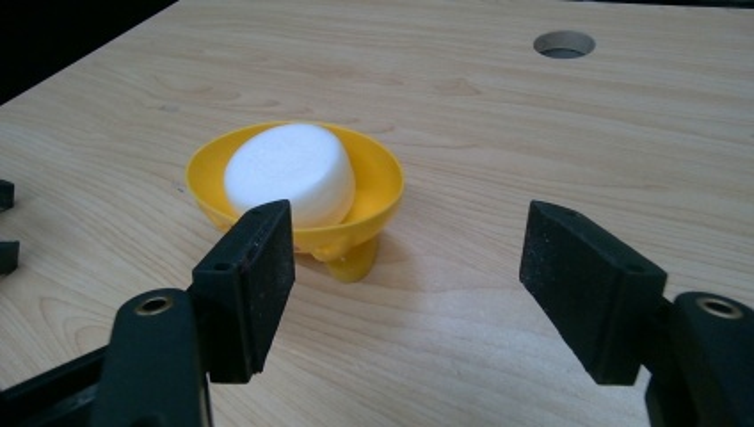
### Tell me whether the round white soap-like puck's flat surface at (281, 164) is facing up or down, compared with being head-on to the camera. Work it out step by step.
Normal (right, down, forward): (-0.16, -0.62, -0.77)
Result: up

